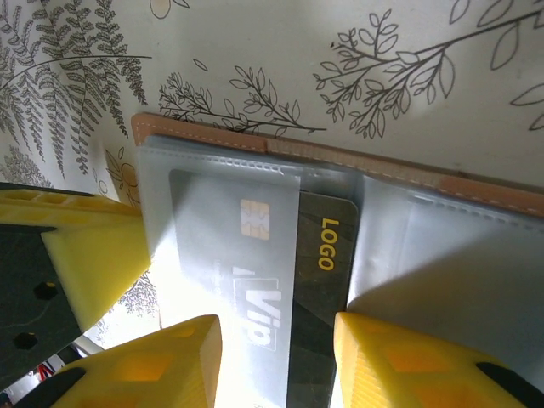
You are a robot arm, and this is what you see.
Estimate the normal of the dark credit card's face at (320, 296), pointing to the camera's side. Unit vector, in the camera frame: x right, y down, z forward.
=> [-0.44, 0.36, -0.82]
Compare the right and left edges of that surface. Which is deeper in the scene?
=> The left edge.
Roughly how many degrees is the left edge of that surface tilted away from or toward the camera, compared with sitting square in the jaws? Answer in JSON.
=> {"direction": "away", "degrees": 26}
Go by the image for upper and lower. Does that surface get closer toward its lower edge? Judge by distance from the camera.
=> No.
